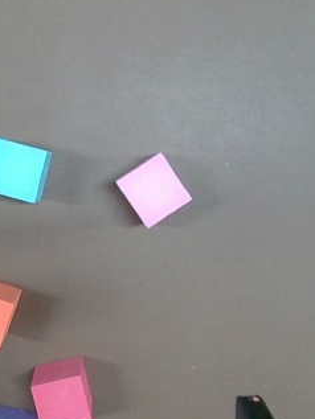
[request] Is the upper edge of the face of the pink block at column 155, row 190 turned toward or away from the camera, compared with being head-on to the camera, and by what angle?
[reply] toward by 3°
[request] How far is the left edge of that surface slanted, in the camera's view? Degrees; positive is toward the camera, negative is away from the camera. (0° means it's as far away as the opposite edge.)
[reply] 5
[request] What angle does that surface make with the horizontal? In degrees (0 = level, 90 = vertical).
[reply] 0°
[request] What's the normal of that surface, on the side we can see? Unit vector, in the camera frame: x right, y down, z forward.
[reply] [0.08, 0.09, -0.99]
